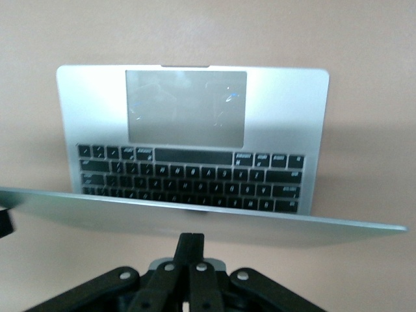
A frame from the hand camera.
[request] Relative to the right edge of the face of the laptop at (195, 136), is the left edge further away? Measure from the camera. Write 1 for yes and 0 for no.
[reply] 1
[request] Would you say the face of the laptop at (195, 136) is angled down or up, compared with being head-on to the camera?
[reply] down
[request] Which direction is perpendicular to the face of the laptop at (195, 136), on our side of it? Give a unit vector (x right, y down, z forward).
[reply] (-0.12, 0.26, -0.96)
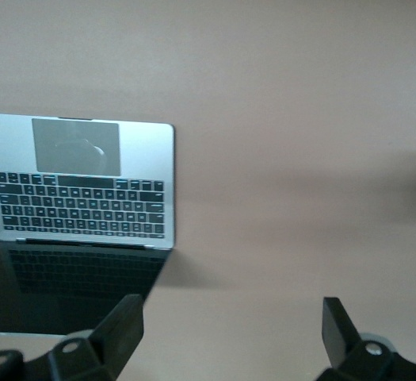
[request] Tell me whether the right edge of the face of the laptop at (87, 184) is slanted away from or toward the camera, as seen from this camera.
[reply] toward
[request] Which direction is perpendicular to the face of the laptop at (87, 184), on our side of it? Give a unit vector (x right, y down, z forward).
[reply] (-0.14, 0.24, -0.96)
